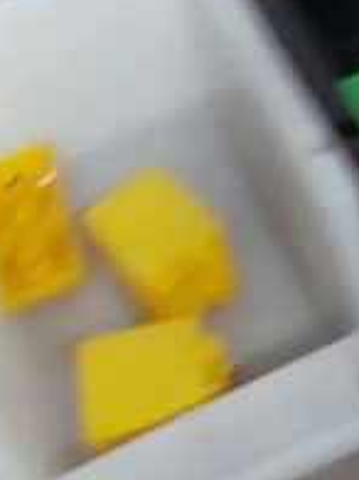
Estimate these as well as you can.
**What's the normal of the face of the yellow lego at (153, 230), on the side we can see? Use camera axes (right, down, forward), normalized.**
[-0.25, -0.60, -0.76]

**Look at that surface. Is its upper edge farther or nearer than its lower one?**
Farther.

